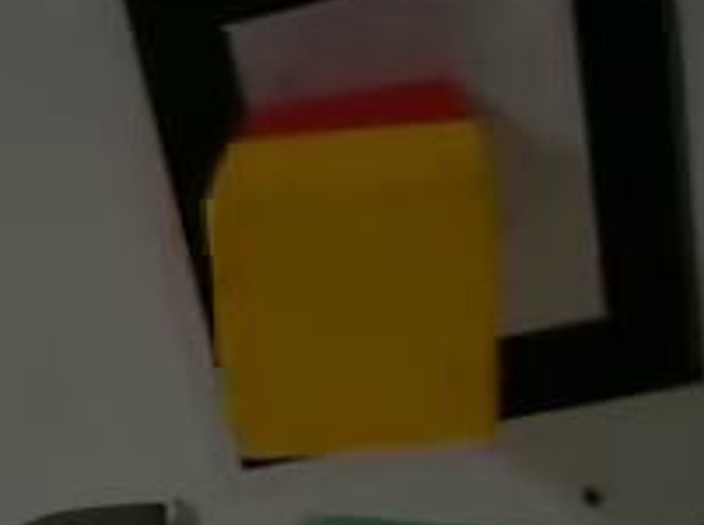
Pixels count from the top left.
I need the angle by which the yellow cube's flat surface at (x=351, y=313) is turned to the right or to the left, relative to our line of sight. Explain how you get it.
Normal (right, down, forward): x=-0.06, y=0.21, z=-0.98
Result: Left by 4 deg
